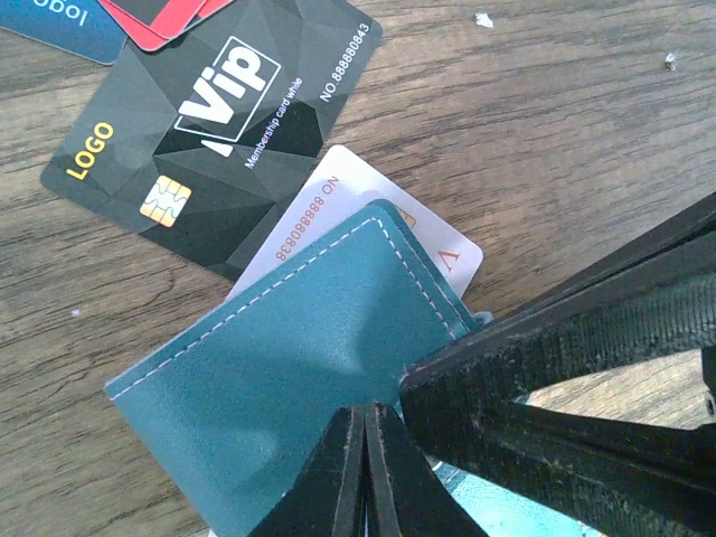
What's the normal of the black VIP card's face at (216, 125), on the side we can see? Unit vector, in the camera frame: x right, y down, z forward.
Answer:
(0.25, -0.09, -0.96)
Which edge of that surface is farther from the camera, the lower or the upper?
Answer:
The upper edge
